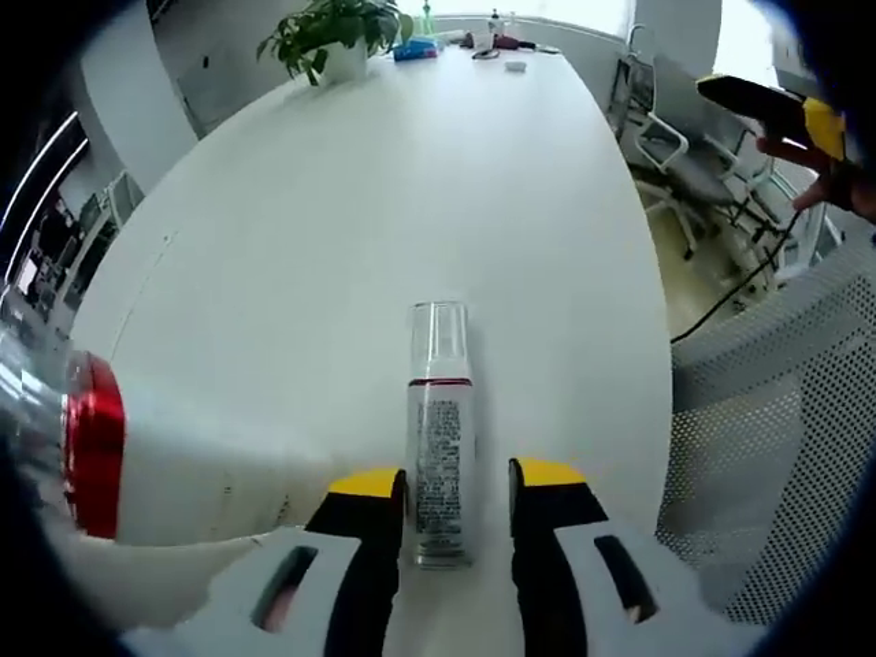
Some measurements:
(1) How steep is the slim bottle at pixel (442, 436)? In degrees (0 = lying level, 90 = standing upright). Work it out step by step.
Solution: Ends: lower (446, 567); upper (439, 302)
Axis, upper to lower (right, down, forward): x=0.02, y=0.89, z=-0.45
Up: x=-0.09, y=-0.45, z=-0.89
Result: 0°
